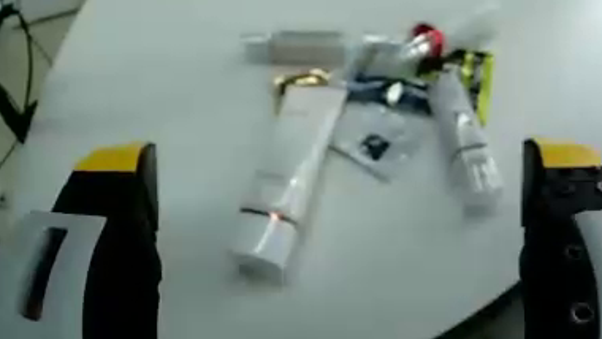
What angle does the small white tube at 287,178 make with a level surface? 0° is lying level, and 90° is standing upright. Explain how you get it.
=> Ends: upper 321,81; lower 253,273
Axis, lower to upper (right, down, forward): (0.24, -0.77, 0.60)
Up: (-0.11, -0.54, -0.83)
Result: 6°
